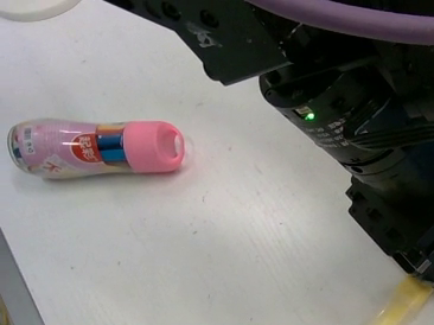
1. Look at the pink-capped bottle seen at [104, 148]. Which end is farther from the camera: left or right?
the left end
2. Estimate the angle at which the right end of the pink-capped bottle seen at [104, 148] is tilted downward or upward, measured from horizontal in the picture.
upward by 1 degree
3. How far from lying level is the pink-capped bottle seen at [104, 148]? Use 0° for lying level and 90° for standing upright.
3 degrees
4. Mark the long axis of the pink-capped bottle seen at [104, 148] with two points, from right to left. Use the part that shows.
[184, 146] and [9, 150]
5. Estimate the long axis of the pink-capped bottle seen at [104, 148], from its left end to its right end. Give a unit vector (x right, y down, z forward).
[0.96, -0.06, -0.27]
